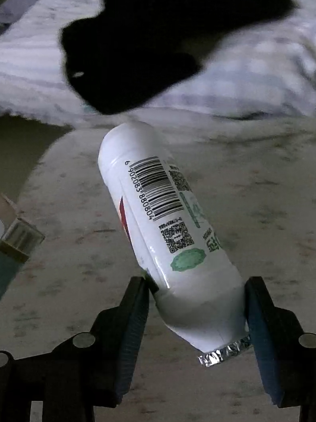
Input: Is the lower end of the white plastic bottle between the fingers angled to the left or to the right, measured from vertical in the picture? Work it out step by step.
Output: Ends: lower [231, 354]; upper [121, 123]
Result: To the right
